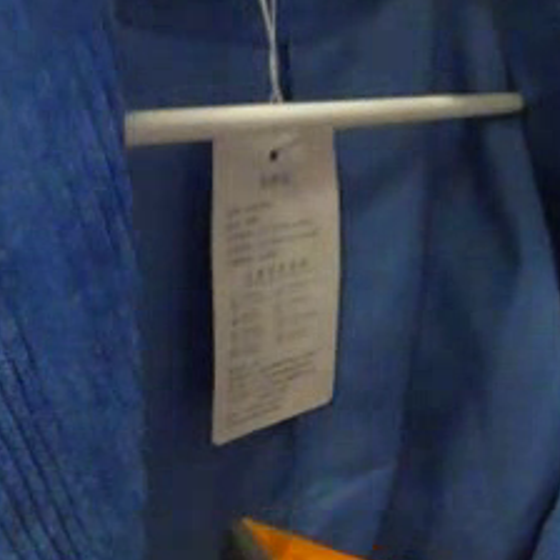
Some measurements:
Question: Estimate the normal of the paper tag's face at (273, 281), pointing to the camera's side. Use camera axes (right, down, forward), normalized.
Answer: x=0.71, y=0.17, z=-0.68

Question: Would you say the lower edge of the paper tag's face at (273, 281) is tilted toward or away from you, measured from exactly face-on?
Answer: away from me

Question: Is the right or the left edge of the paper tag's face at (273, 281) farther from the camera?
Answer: the right edge

